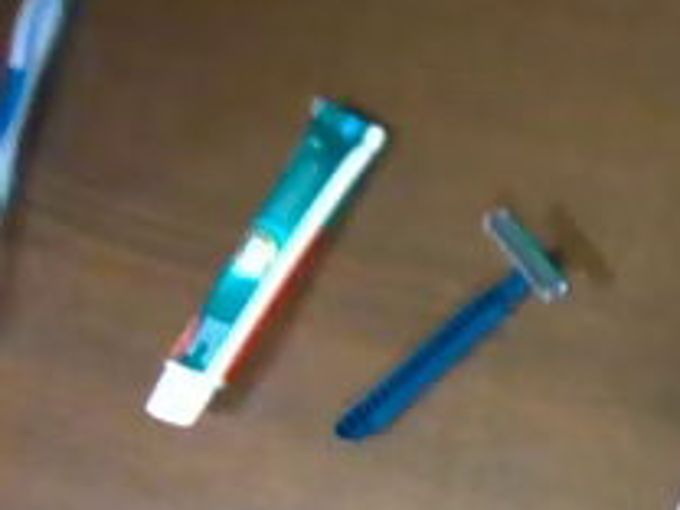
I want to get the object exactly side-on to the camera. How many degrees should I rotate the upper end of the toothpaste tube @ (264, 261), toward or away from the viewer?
turn it 3° away from the viewer
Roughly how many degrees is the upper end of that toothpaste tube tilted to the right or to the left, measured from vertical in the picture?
33° to the right
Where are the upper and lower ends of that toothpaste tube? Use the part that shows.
(359, 114) and (162, 419)
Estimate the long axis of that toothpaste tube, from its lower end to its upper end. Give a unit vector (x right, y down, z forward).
x=0.48, y=-0.88, z=-0.02
